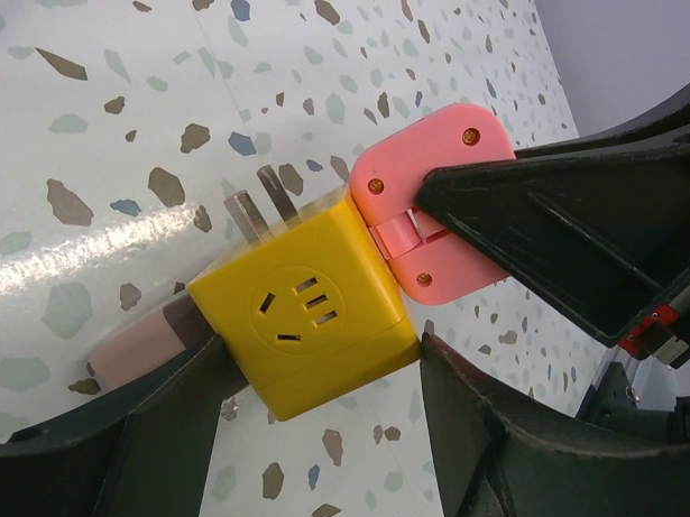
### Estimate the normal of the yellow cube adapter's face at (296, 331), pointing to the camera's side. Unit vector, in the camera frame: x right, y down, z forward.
(-0.02, 0.18, -0.98)

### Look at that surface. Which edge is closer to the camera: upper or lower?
The upper edge.

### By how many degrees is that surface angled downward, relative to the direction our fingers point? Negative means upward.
-36

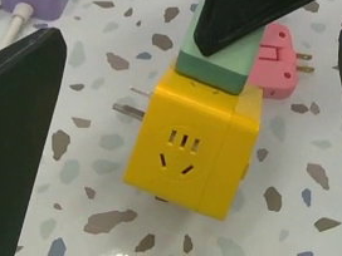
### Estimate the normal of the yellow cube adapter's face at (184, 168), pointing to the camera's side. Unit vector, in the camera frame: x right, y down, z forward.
(-0.20, 0.38, -0.90)

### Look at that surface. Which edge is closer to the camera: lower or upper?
The upper edge.

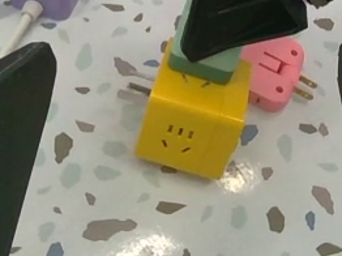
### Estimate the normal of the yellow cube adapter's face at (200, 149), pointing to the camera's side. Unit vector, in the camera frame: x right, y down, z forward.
(-0.19, 0.72, -0.67)

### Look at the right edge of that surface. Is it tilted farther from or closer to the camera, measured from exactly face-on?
Closer to the camera.

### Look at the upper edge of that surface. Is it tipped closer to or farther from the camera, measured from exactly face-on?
Closer to the camera.

